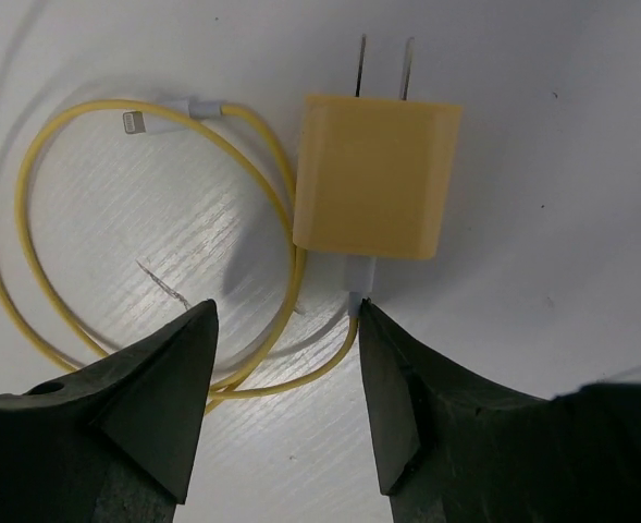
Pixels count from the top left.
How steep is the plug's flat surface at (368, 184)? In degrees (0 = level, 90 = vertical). 7 deg
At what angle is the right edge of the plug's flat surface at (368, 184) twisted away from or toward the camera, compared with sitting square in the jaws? toward by 10 deg
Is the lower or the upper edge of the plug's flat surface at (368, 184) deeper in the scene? lower
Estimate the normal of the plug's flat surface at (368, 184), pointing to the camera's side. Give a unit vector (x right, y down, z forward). (-0.15, 0.34, -0.93)
